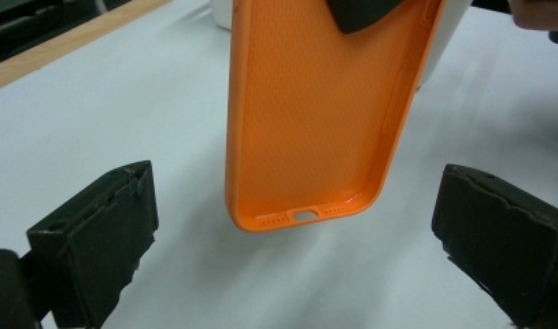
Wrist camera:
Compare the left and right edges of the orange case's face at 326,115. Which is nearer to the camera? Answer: the left edge
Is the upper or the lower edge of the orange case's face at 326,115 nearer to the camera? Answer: the upper edge
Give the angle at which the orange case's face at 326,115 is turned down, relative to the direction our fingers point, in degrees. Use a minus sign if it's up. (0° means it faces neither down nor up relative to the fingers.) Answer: 13
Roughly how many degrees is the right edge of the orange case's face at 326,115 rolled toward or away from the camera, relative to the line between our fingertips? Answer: away from the camera by 18 degrees
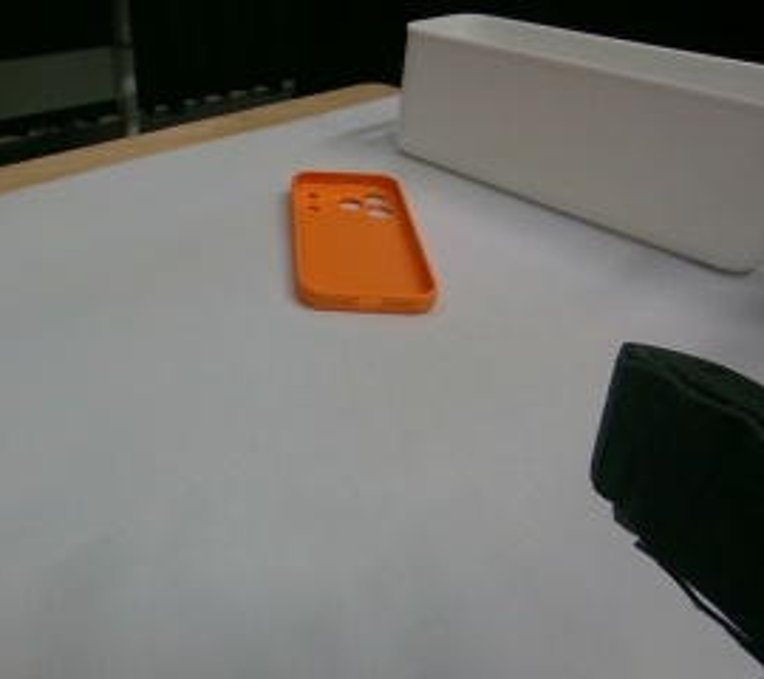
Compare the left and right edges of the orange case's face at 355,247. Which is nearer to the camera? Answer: the left edge
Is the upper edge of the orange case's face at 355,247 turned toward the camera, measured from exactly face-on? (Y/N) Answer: N
